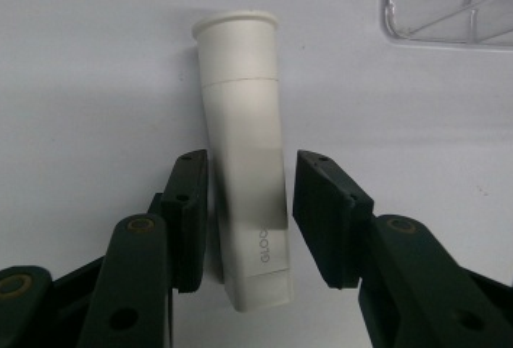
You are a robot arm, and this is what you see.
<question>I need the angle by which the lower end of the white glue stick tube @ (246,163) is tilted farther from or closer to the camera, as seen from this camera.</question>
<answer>6 degrees farther</answer>
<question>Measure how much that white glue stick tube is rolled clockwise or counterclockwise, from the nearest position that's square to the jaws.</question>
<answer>5 degrees CCW</answer>
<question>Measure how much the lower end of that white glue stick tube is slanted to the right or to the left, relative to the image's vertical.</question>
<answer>5 degrees right</answer>
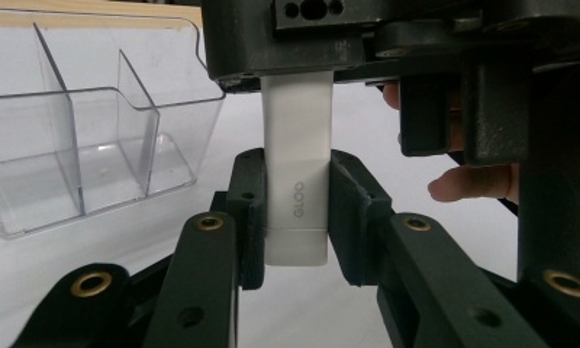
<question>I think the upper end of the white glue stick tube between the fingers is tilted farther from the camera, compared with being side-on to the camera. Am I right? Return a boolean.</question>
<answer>False</answer>
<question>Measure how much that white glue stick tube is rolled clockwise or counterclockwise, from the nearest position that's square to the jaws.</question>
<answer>0 degrees</answer>
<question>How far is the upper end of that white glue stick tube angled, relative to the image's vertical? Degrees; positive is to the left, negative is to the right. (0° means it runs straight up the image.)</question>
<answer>-1</answer>
